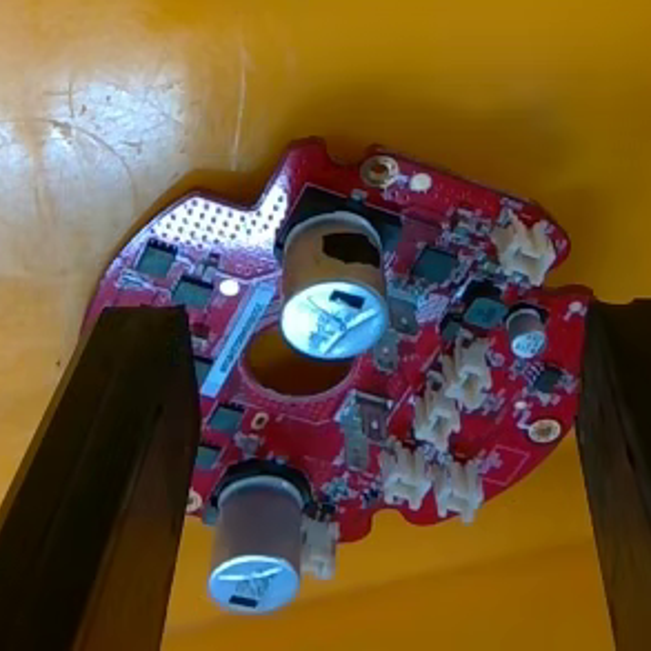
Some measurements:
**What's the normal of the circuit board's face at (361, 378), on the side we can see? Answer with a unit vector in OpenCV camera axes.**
(0.00, 0.73, -0.69)

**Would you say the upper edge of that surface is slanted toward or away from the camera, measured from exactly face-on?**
toward the camera

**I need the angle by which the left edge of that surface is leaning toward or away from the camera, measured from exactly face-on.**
toward the camera by 3 deg

